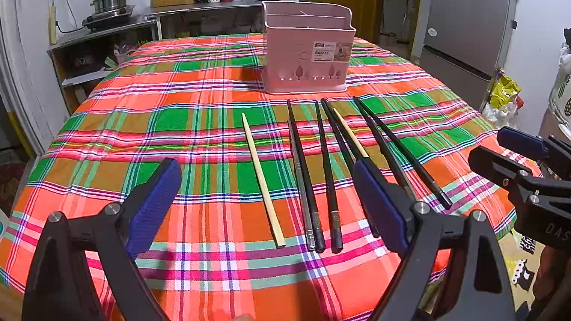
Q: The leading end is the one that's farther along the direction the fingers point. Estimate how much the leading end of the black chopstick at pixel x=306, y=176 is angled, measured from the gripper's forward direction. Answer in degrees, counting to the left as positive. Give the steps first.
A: Ends: upper x=287, y=99; lower x=322, y=252
Axis, lower to upper (right, down, forward): (-0.11, -0.70, 0.70)
Fingers: (-0.08, -0.52, 0.85)
Result: 3
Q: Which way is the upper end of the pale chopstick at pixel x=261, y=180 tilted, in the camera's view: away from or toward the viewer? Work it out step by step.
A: Ends: upper x=242, y=112; lower x=282, y=247
Axis, lower to upper (right, down, forward): (-0.29, -0.69, 0.67)
Result: away
